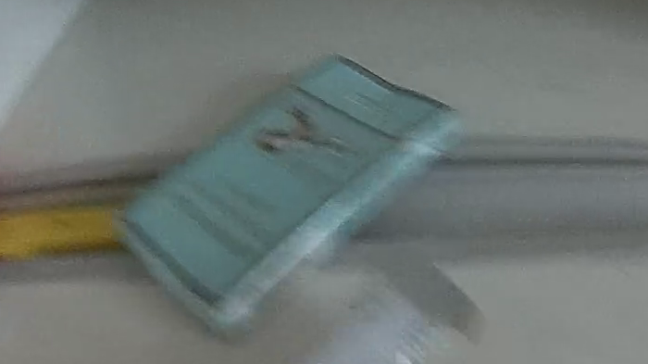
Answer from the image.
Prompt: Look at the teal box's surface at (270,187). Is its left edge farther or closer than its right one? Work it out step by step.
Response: Normal (right, down, forward): (-0.12, -0.67, -0.74)
Result: Farther

